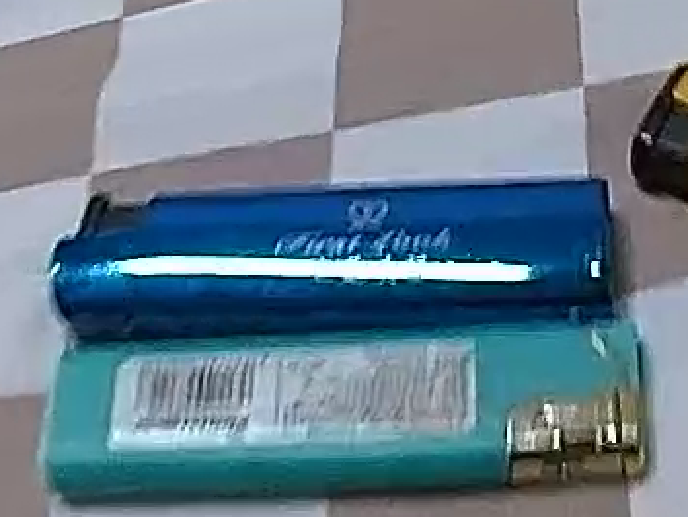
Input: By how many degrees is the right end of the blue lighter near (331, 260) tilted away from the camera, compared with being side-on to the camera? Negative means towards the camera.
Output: -11
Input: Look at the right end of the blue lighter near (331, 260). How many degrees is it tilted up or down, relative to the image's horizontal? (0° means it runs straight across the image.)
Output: 3 deg up
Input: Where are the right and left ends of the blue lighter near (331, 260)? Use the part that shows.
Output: (614, 245) and (49, 277)
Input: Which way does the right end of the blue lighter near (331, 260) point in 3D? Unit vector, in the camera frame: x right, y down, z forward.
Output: x=0.98, y=-0.05, z=-0.17
